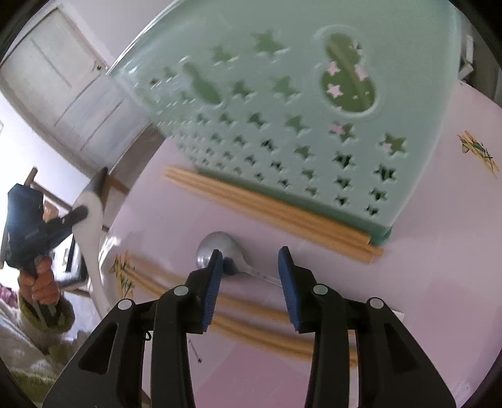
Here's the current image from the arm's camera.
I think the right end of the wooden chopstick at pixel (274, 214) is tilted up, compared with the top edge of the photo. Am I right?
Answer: No.
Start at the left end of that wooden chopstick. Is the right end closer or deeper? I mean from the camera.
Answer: Closer.
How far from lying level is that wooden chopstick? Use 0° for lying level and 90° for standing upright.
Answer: 1°.
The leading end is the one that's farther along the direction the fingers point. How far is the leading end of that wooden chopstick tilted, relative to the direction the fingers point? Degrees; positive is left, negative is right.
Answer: 53
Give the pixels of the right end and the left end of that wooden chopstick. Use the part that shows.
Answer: (380, 258) and (167, 170)
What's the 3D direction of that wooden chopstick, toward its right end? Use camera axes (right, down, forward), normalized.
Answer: x=0.79, y=0.32, z=-0.52
